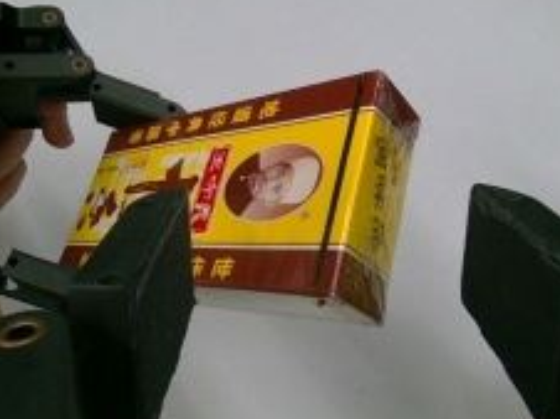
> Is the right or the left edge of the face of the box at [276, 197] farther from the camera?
The left edge.
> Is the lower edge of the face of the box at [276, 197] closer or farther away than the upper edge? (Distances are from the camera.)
Closer.
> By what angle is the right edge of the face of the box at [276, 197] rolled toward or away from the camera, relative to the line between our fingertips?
37 degrees toward the camera.
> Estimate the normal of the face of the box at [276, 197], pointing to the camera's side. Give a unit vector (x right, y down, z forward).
[-0.60, -0.38, -0.70]
